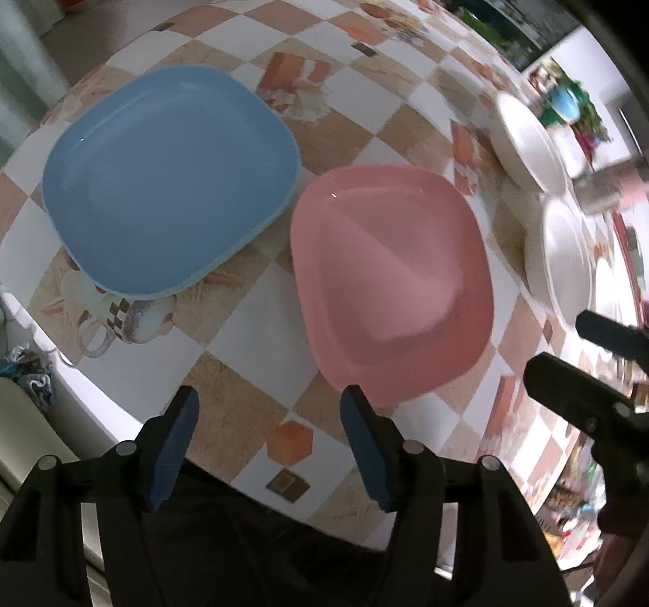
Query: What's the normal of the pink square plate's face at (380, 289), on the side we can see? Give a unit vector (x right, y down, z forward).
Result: x=0.28, y=-0.06, z=-0.96
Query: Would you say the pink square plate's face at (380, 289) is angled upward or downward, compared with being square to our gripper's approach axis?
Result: Upward
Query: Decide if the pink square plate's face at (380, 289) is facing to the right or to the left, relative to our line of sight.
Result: To the right
